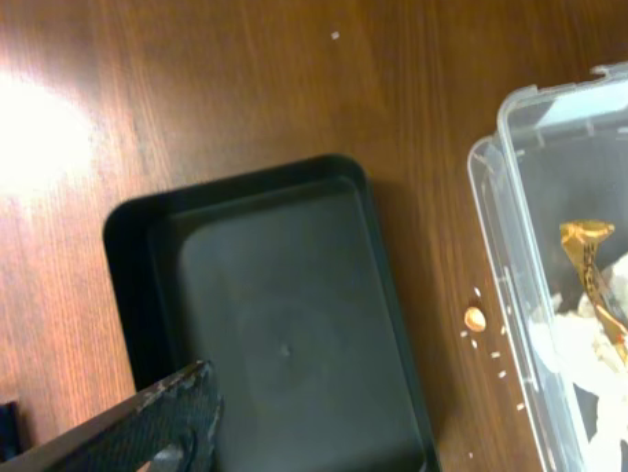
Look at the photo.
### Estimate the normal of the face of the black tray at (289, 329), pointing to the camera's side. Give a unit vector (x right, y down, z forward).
[-0.16, -0.07, -0.99]

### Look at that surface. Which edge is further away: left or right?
left

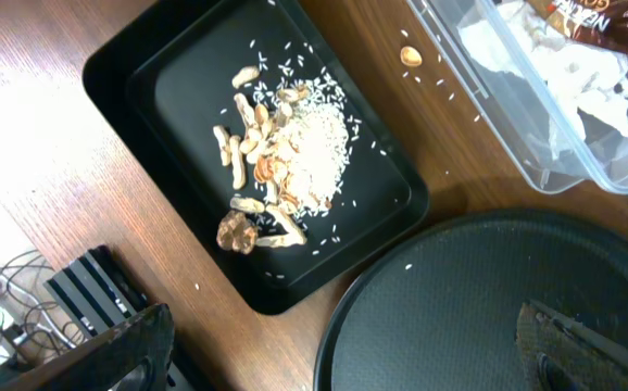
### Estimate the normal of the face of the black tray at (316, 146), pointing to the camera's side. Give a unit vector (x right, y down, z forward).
[-0.14, 0.10, -0.99]

